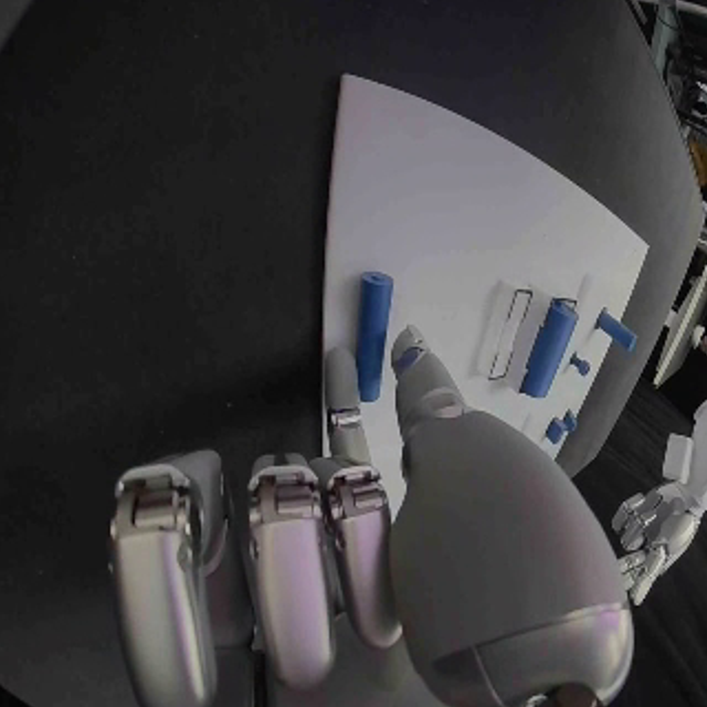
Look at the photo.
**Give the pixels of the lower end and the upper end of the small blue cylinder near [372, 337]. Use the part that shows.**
[367, 401] and [377, 272]

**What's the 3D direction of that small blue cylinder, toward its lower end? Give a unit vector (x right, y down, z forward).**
(-0.04, 0.85, 0.53)

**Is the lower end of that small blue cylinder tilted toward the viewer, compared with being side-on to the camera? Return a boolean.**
false

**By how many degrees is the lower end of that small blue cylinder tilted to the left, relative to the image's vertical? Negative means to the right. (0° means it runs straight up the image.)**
4

